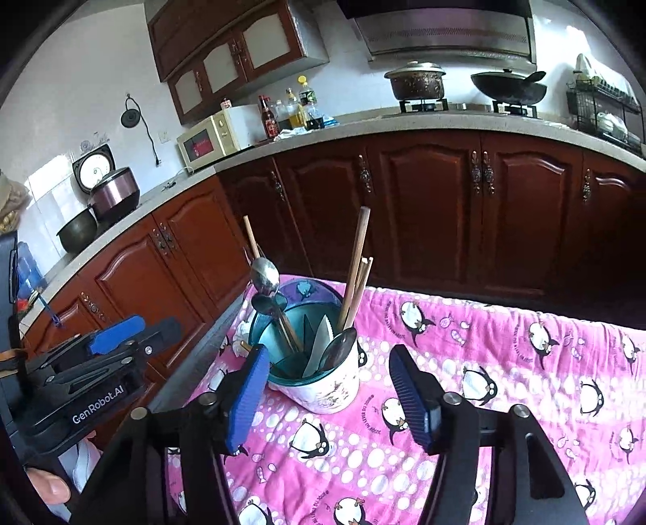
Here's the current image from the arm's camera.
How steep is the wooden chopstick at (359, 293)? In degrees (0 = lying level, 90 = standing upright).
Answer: 66 degrees
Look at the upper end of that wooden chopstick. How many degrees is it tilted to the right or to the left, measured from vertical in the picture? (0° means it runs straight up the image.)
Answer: 18 degrees right
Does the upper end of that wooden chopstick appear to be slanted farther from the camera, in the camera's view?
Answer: No
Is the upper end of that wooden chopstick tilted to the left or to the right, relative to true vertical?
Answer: Right
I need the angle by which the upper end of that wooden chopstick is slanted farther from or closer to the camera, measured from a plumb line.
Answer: 1 degree closer
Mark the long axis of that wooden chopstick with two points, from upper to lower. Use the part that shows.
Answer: (370, 256) and (346, 330)
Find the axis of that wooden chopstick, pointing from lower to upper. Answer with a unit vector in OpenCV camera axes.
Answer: [0.16, -0.84, -0.53]
